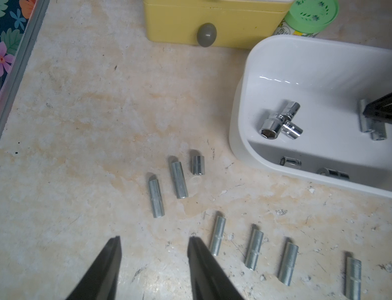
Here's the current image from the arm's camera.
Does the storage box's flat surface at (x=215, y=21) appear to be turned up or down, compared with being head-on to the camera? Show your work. Normal (right, down, forward): x=-0.09, y=0.98, z=-0.19
Result: Down
